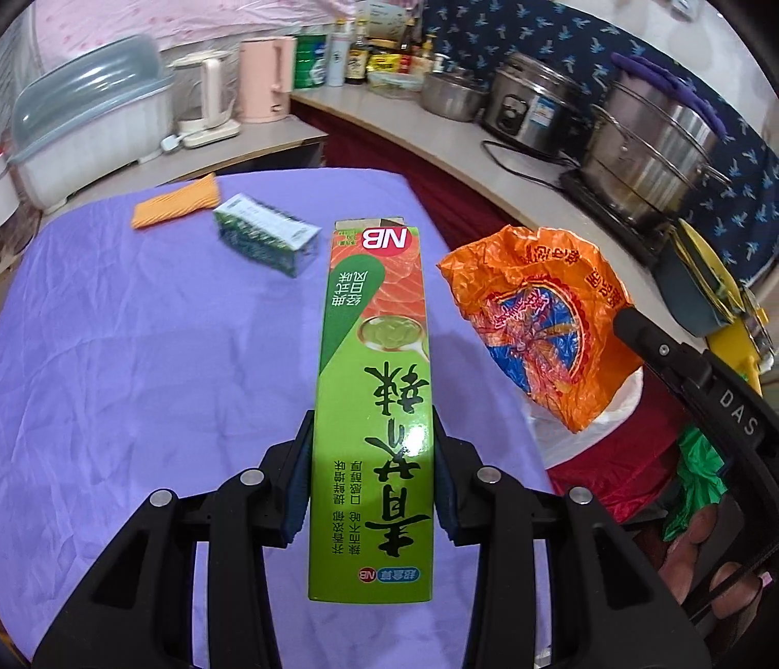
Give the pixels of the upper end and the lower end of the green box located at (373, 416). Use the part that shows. (377, 224) and (368, 604)
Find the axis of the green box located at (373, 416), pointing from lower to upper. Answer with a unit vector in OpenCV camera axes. [0.00, -0.90, 0.43]
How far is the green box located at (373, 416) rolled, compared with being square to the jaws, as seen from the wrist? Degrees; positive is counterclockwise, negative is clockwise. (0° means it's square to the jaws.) -2
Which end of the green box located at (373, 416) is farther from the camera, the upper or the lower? upper
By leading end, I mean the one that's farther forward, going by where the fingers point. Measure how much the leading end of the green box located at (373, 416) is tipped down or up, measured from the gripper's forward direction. up by 49 degrees
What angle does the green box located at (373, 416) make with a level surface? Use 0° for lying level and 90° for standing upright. 9 degrees
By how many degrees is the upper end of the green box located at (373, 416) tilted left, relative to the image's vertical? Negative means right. -1
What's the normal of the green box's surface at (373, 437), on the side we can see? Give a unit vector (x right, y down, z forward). [0.01, -0.43, -0.90]
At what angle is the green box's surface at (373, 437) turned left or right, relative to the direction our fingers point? left by 5 degrees
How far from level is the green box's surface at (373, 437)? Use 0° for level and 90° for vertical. 16 degrees
